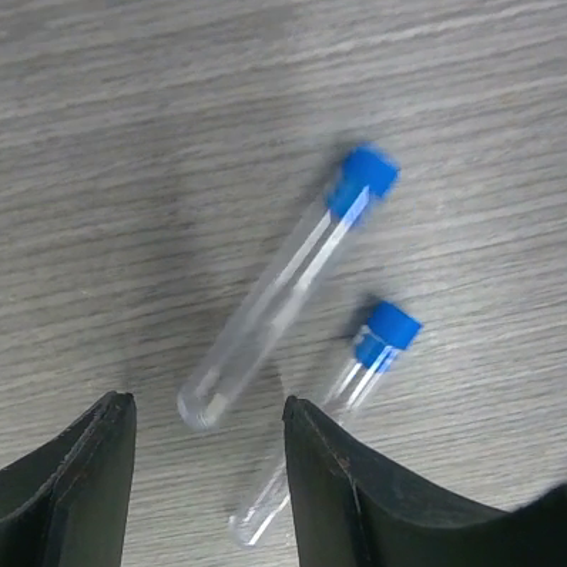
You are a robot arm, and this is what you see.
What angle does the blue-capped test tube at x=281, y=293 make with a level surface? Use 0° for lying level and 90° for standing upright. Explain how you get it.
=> Ends: upper x=383, y=154; lower x=185, y=422
Axis, lower to upper (right, down, forward): [0.59, -0.80, -0.14]
Up: [0.15, 0.23, -0.96]
Result: 2°
